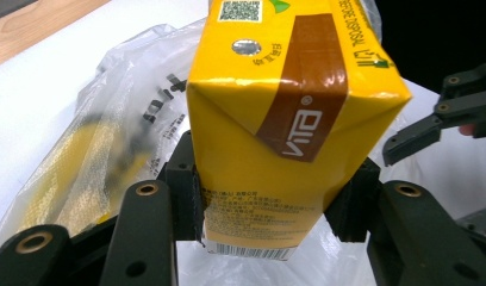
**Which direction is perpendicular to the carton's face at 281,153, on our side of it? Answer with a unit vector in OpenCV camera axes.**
[-0.05, 0.72, -0.69]

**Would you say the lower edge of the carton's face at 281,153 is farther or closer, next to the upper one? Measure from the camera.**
Farther.

